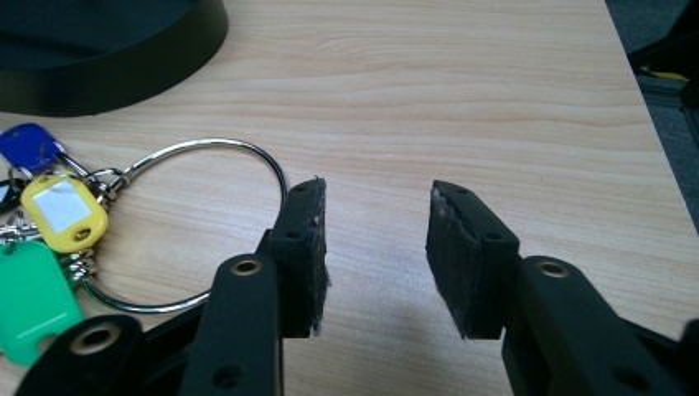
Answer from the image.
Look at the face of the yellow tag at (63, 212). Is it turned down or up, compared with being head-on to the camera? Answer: up
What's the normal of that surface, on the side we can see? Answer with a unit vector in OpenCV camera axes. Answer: [0.01, -0.59, -0.81]
